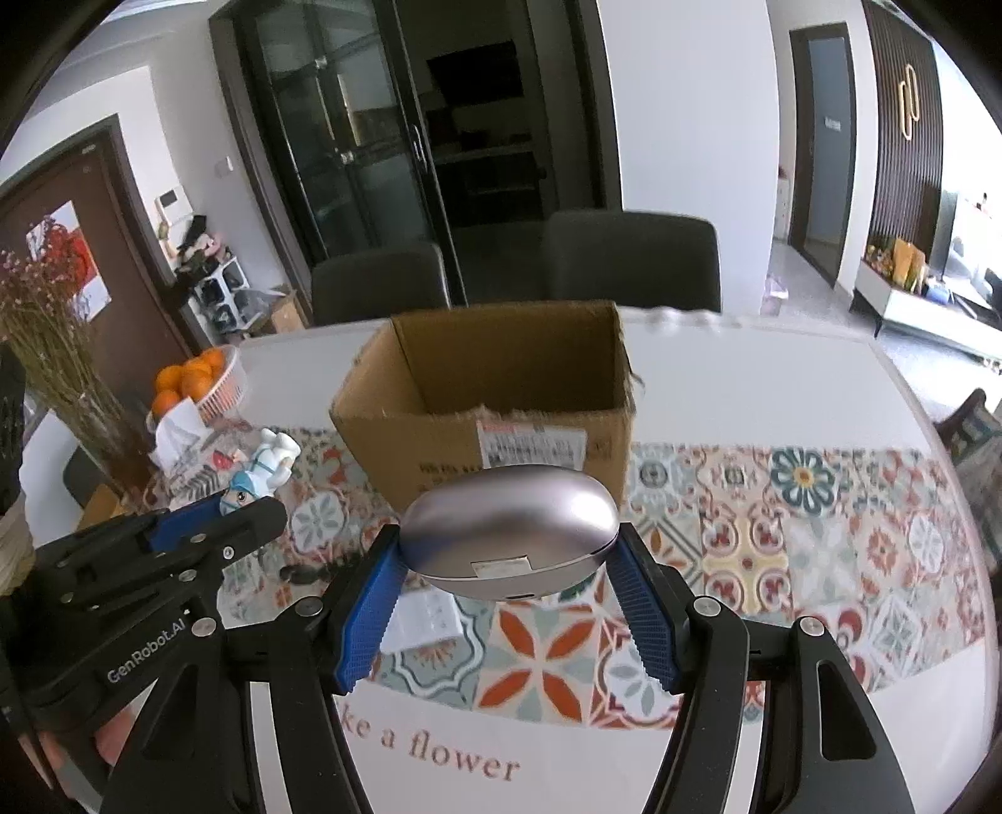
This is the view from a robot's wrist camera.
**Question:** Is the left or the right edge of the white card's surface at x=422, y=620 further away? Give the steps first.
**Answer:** Normal (right, down, forward): [-0.16, -0.72, -0.68]
Result: Left

